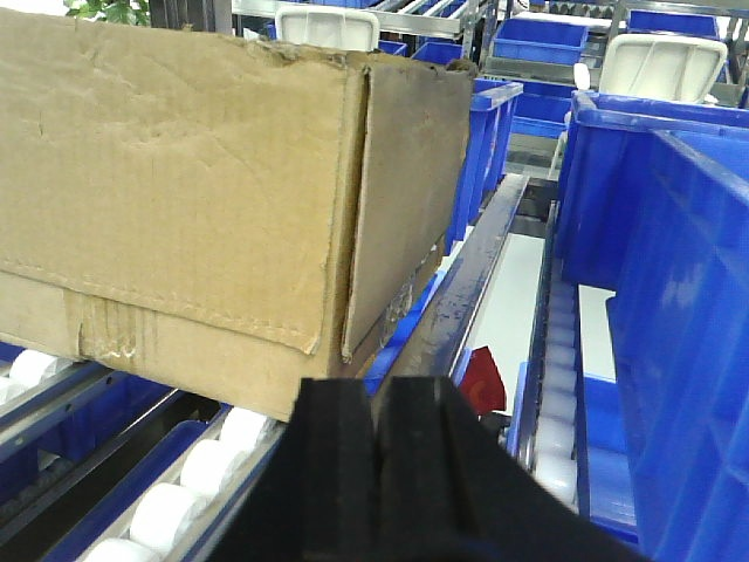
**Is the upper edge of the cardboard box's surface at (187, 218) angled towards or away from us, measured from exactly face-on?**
towards us

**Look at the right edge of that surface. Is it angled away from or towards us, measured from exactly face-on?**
towards us

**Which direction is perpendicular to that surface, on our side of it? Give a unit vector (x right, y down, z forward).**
x=-0.32, y=0.36, z=-0.88

